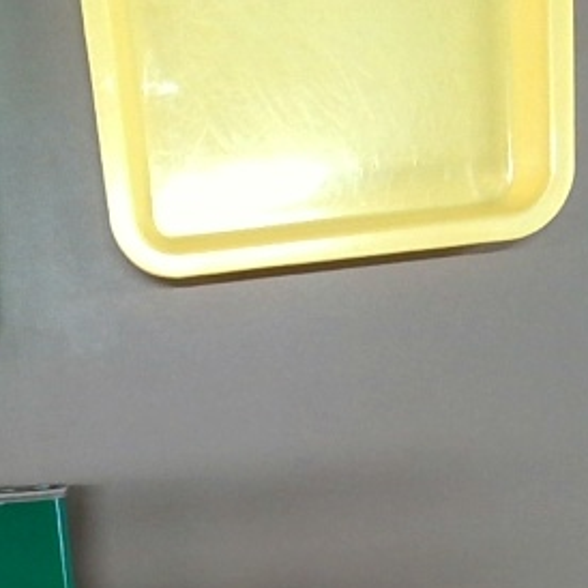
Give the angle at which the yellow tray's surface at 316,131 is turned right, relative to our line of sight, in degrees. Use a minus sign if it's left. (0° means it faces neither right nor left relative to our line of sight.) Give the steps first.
Normal (right, down, forward): [0.15, -0.06, -0.99]
Result: 10
